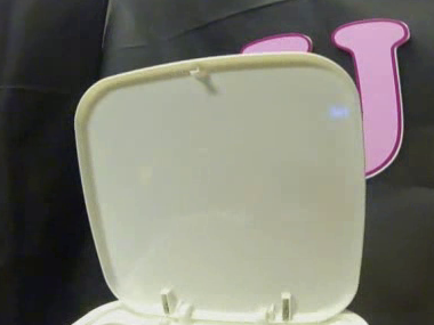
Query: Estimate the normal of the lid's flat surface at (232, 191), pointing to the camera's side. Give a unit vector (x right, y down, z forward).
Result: x=-0.24, y=0.12, z=-0.96
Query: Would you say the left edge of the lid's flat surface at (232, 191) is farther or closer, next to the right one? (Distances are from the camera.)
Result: Farther
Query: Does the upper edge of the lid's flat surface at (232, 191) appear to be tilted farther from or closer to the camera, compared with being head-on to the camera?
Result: Closer
